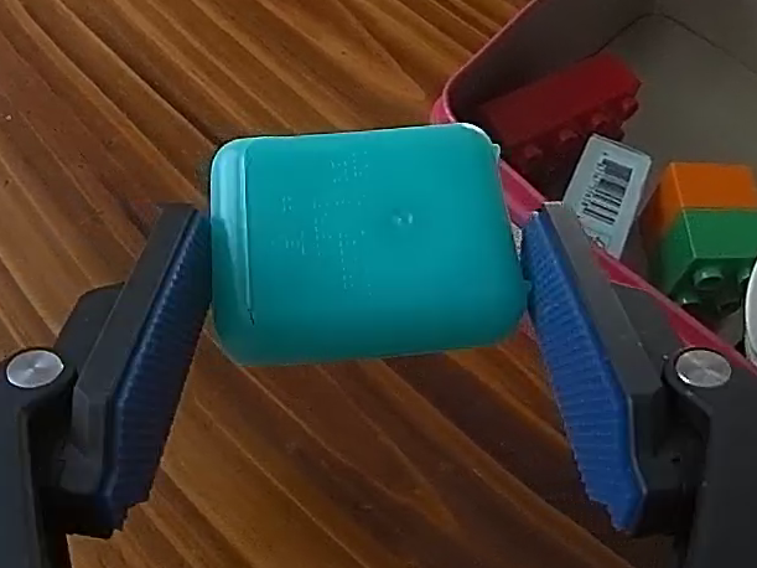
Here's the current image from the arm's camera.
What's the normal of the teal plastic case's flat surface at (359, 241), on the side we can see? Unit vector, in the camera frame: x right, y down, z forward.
(0.04, -0.28, -0.96)
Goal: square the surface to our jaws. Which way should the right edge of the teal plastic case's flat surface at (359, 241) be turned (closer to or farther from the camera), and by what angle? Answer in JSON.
{"turn": "none", "degrees": 0}
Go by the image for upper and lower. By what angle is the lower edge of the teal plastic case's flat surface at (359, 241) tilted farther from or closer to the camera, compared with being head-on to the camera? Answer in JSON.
{"direction": "closer", "degrees": 20}
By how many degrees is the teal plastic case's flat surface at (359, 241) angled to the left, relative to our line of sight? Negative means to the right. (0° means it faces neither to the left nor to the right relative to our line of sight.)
-1
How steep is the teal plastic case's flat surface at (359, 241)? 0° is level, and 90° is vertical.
13°
